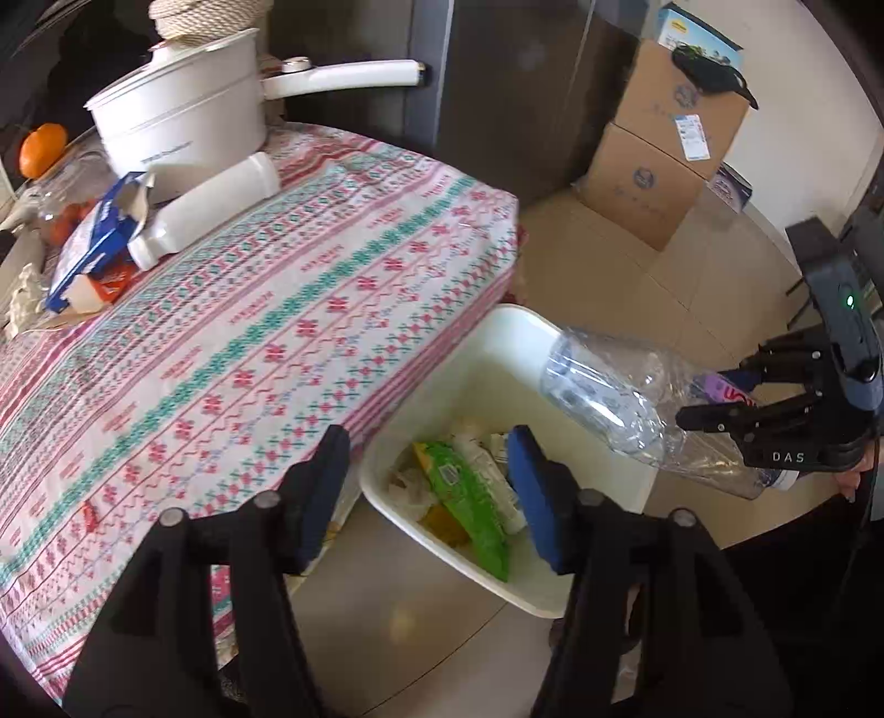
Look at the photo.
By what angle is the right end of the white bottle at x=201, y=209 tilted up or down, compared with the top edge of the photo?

up by 33°

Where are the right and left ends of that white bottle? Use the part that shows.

x=275, y=167 and x=133, y=259

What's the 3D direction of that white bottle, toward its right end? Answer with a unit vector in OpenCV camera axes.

x=0.70, y=-0.60, z=0.39

